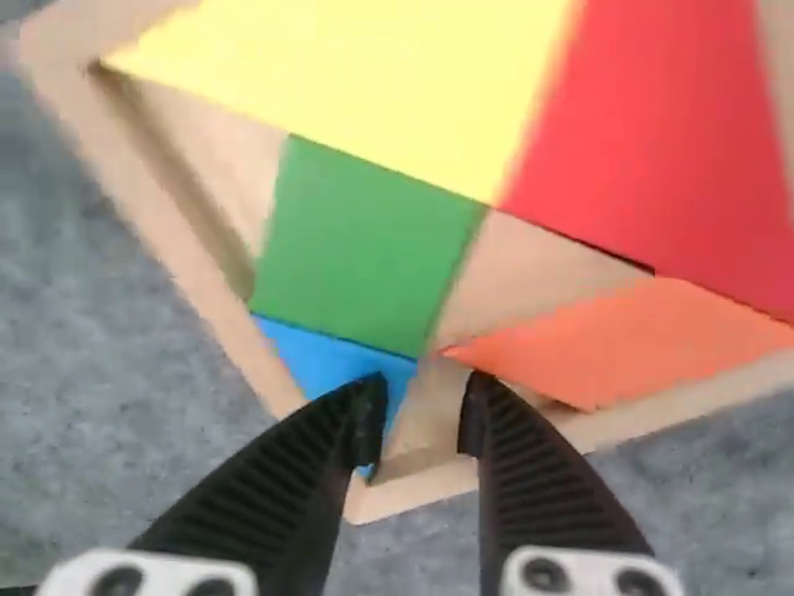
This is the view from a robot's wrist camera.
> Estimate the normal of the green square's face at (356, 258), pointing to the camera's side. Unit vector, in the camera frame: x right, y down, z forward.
x=-0.03, y=0.48, z=-0.87
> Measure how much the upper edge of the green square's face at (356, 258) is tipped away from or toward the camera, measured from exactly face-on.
25 deg toward
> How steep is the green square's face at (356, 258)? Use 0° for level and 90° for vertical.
2 deg
